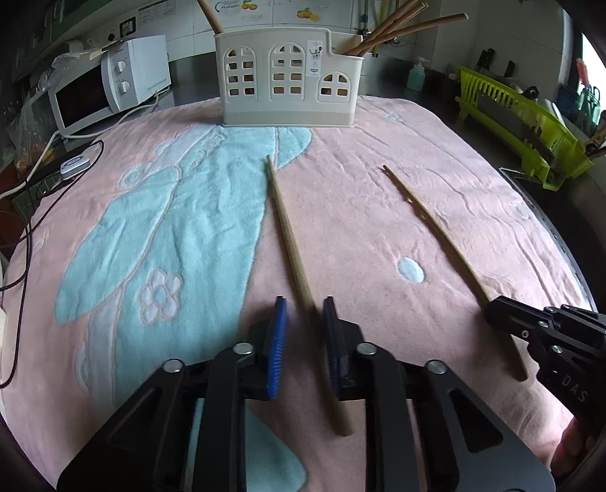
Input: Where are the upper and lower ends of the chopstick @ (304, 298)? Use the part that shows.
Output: (268, 155) and (344, 436)
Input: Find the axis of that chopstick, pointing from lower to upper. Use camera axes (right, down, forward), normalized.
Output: (-0.23, -0.78, 0.58)
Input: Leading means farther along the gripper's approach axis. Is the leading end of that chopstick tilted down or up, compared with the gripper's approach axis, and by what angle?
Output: 38 degrees up
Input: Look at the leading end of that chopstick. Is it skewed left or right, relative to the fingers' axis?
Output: left
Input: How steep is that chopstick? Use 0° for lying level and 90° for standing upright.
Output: 2 degrees
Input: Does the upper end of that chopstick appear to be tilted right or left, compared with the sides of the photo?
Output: left
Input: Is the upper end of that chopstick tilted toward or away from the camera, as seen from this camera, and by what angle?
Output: 36 degrees away
